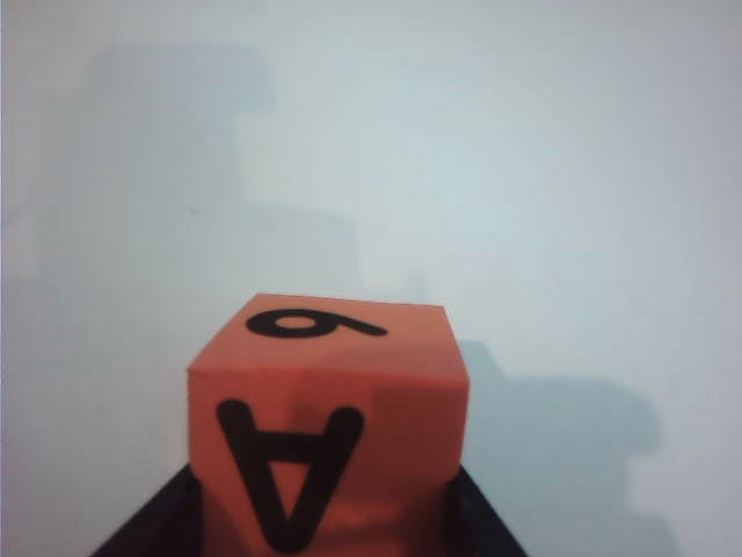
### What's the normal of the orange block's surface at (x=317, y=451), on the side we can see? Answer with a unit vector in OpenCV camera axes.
(-0.02, -0.14, -0.99)

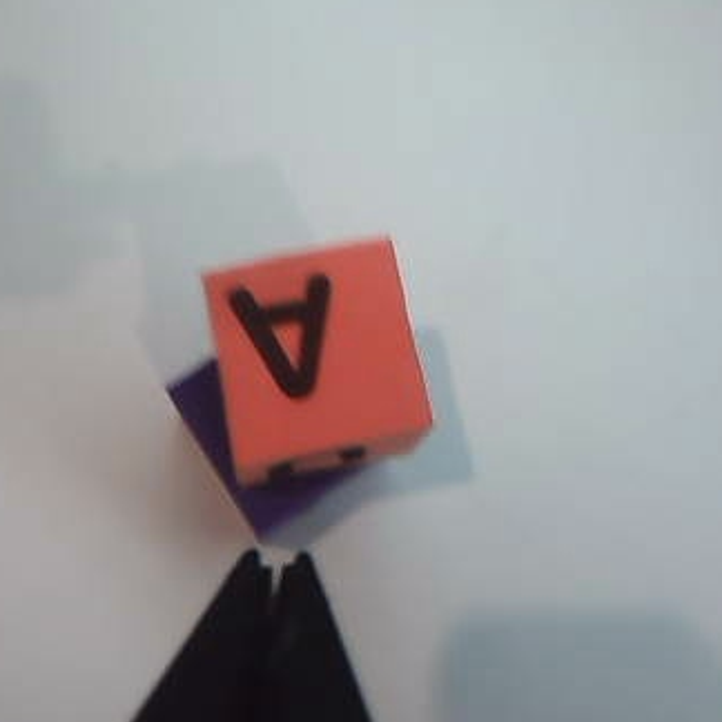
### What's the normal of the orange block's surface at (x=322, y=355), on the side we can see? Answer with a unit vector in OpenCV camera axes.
(0.07, -0.17, -0.98)

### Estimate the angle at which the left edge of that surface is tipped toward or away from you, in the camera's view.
2° toward

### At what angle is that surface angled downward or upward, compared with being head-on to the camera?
10° up

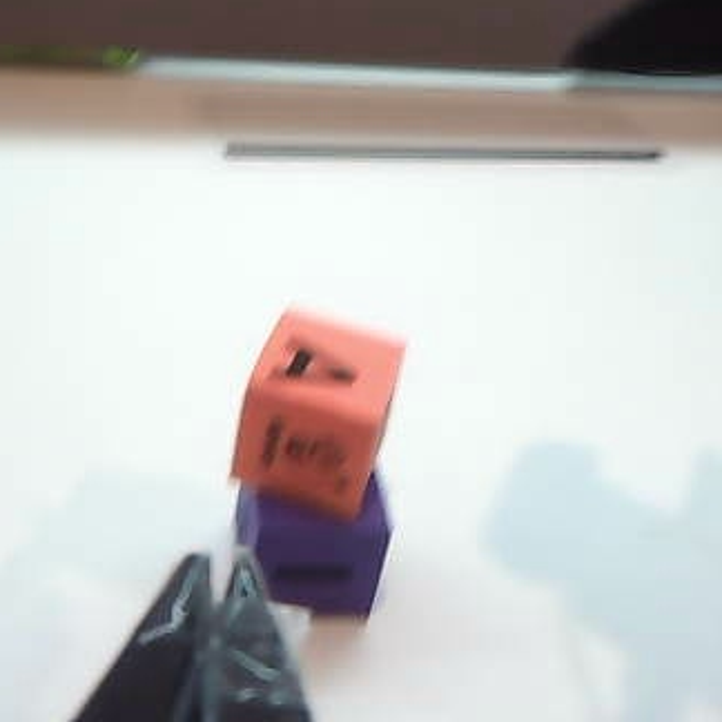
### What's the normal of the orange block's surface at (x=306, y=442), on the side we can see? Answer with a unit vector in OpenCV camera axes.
(-0.24, 0.58, -0.78)

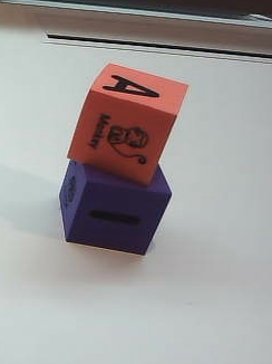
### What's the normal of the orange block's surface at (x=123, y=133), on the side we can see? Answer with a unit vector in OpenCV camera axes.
(-0.19, 0.48, -0.86)

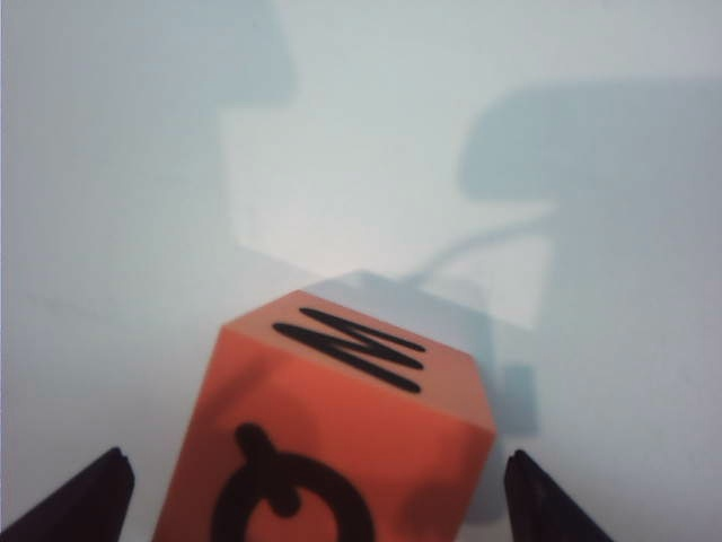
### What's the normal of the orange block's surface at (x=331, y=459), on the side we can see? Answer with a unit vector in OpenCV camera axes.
(-0.13, 0.05, -0.99)

